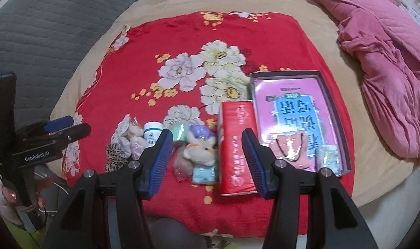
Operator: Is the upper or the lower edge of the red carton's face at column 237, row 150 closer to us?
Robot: Lower.
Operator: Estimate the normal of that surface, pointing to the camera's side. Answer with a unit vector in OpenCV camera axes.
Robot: (-0.06, -0.40, -0.91)
